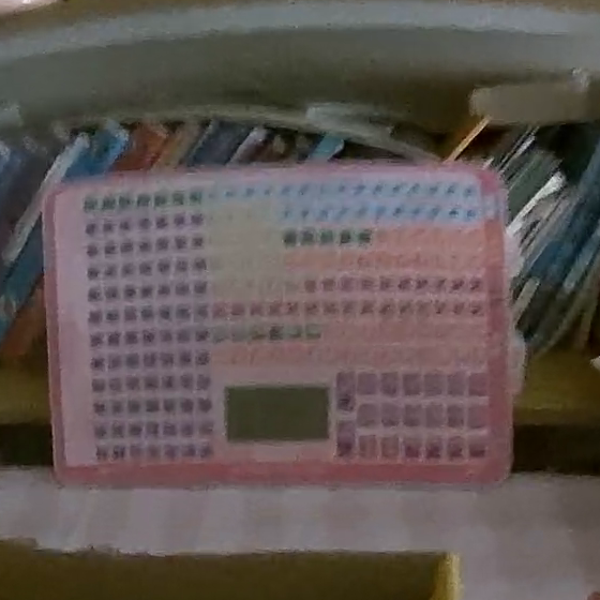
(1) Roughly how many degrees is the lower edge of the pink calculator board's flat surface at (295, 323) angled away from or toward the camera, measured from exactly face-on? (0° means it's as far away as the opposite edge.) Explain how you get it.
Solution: Normal (right, down, forward): (-0.05, -0.07, -1.00)
Result: toward the camera by 2 degrees
